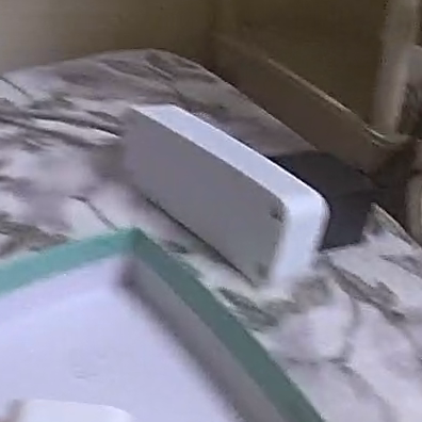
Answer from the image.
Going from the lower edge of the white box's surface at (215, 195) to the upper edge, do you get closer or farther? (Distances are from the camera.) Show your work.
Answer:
Normal (right, down, forward): x=-0.72, y=0.15, z=-0.68
Result: closer
